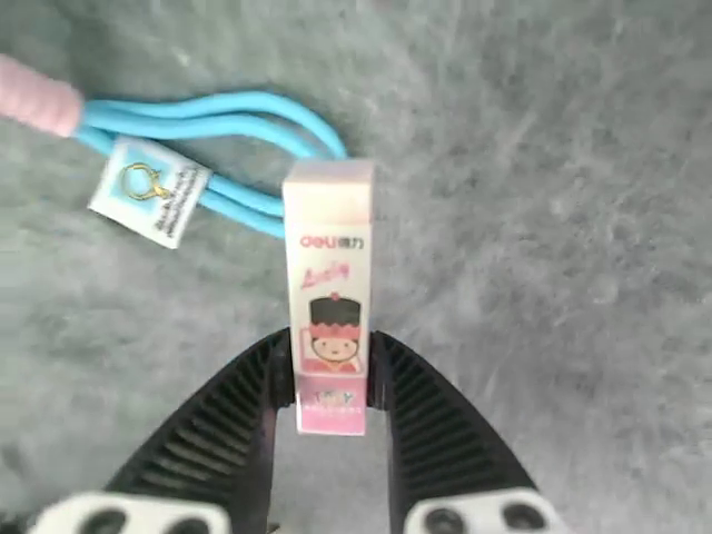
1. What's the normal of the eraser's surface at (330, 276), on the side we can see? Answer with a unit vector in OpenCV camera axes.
(-0.12, 0.48, -0.87)
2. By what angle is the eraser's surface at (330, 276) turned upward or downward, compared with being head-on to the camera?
30° down
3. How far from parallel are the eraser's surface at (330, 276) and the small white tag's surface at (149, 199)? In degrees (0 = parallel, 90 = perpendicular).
8°
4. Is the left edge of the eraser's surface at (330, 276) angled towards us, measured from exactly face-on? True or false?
false
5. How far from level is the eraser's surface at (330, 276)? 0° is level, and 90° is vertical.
3°
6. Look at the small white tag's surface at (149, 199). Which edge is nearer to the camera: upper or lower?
upper
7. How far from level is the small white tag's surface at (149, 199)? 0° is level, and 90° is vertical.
6°
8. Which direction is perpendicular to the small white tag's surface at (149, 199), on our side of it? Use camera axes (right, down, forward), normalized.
(-0.06, 0.37, -0.93)
